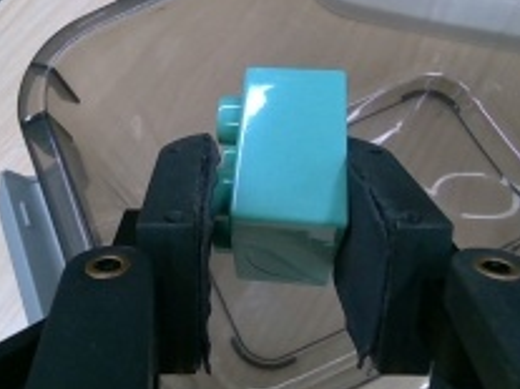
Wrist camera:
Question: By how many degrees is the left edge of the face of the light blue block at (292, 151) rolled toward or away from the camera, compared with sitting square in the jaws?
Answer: away from the camera by 3°

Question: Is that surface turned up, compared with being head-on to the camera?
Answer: yes

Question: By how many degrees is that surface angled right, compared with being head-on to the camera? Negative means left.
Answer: 4

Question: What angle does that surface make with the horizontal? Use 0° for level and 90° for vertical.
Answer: 5°

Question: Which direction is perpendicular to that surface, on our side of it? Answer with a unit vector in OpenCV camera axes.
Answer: [0.01, -0.43, -0.90]

